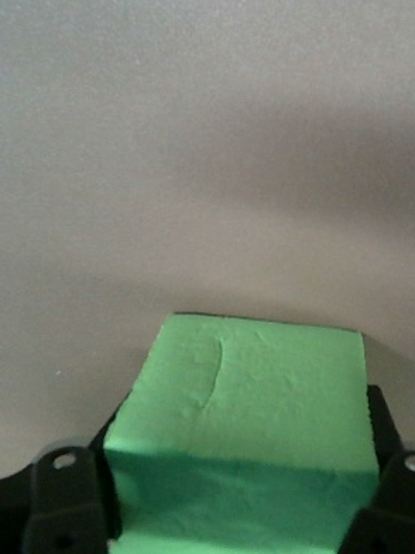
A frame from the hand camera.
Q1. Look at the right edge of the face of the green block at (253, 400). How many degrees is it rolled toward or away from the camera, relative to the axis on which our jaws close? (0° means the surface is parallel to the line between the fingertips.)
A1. away by 7°

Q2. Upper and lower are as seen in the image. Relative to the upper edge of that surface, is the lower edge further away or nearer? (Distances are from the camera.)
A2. nearer

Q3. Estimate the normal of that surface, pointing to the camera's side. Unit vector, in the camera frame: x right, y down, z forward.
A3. x=0.05, y=-0.90, z=-0.44

